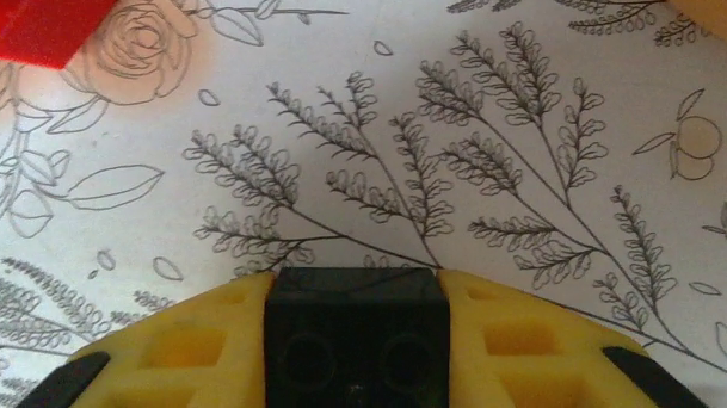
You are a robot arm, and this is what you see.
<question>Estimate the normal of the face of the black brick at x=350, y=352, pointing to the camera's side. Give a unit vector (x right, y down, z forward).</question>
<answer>[0.00, 0.06, -1.00]</answer>
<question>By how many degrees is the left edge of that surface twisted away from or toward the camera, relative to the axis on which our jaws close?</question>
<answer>2 deg away from the camera</answer>
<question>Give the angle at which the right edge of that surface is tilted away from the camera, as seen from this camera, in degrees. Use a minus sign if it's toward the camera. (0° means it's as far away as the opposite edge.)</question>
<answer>-2</answer>
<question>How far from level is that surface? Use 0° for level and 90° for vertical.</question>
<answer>6 deg</answer>
